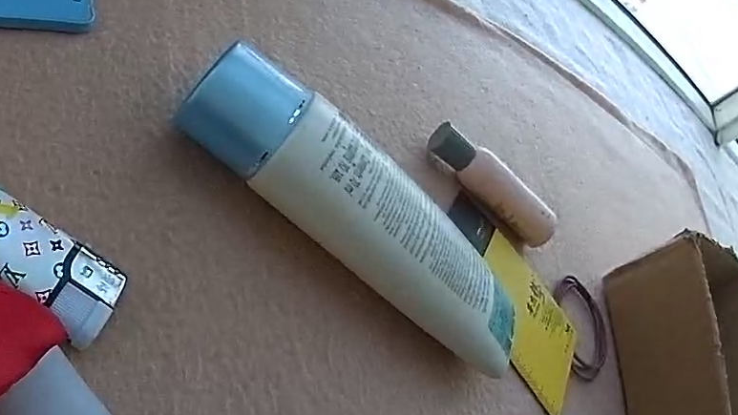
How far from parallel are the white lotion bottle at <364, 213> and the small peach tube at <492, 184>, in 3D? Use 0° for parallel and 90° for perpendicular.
6°
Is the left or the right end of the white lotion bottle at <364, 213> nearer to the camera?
Left
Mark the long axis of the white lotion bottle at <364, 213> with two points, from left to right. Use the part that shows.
<202, 76> and <513, 363>
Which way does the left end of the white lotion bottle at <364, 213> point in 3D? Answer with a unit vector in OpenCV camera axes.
(-0.71, -0.64, -0.30)
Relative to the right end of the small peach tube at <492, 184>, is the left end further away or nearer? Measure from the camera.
Nearer
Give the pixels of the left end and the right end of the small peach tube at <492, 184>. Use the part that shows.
<432, 133> and <549, 238>
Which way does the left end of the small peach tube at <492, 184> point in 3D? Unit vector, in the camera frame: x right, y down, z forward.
(-0.78, -0.58, -0.25)
